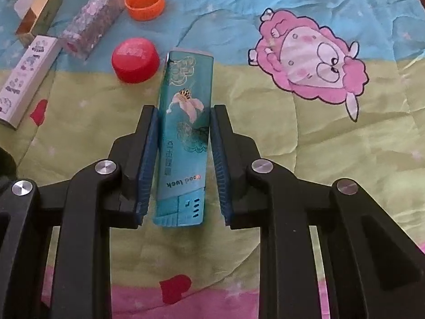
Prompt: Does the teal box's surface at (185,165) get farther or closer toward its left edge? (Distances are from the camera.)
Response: Closer

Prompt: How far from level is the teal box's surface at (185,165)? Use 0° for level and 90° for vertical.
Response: 32°

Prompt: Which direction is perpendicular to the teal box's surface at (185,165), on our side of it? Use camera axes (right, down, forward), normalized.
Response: x=0.30, y=0.14, z=-0.94

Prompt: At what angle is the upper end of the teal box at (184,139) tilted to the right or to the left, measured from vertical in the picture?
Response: Right by 3°

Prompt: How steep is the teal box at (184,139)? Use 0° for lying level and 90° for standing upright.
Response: 23°

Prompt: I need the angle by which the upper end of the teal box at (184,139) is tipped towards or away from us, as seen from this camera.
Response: Towards by 1°

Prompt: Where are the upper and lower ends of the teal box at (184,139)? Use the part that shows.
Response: (189,50) and (178,227)

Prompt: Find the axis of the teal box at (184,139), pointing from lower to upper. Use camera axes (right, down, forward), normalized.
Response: x=0.04, y=-1.00, z=-0.09

